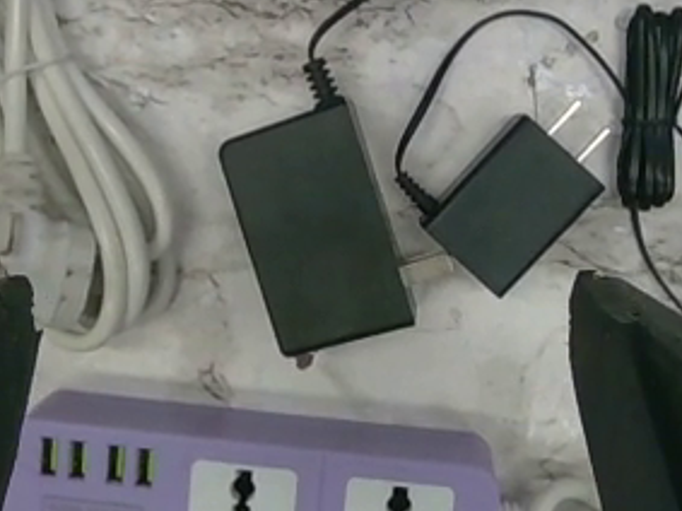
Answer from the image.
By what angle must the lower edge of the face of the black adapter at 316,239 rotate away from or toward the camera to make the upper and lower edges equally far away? Turn it 8° toward the camera.
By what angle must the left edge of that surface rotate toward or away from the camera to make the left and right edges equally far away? Turn it 6° toward the camera.
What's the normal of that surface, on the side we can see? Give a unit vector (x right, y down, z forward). (-0.08, 0.15, -0.99)
